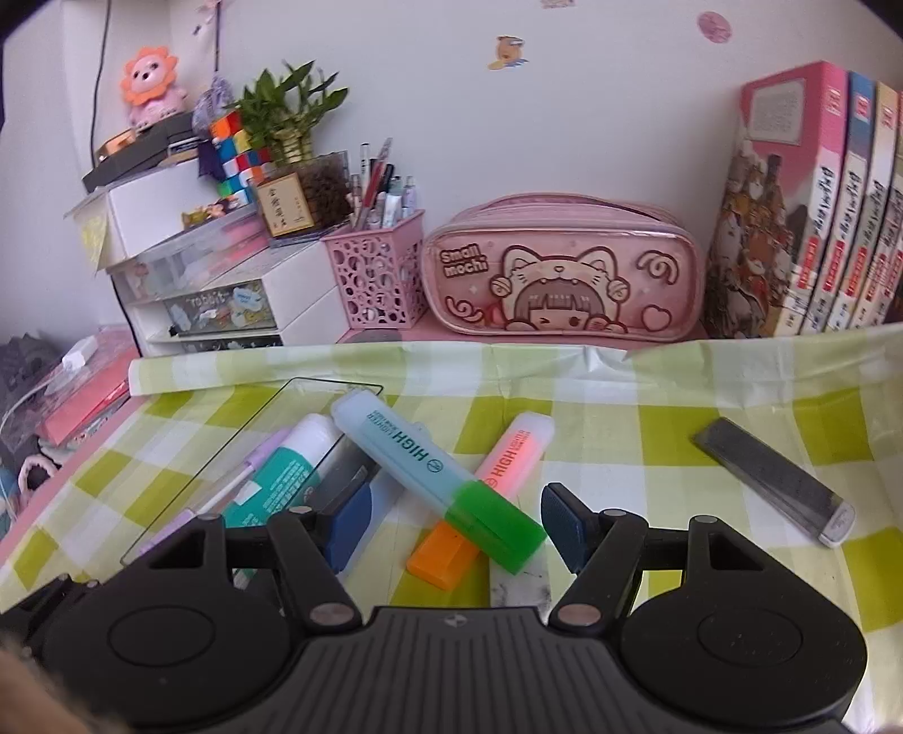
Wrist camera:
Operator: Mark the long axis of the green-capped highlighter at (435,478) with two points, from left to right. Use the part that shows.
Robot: (339,396) and (534,555)
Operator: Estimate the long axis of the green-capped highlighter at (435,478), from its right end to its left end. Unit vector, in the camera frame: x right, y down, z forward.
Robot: (-0.74, -0.49, 0.47)
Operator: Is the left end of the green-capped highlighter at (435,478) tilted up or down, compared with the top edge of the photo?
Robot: up
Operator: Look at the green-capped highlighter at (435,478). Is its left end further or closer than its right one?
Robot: further
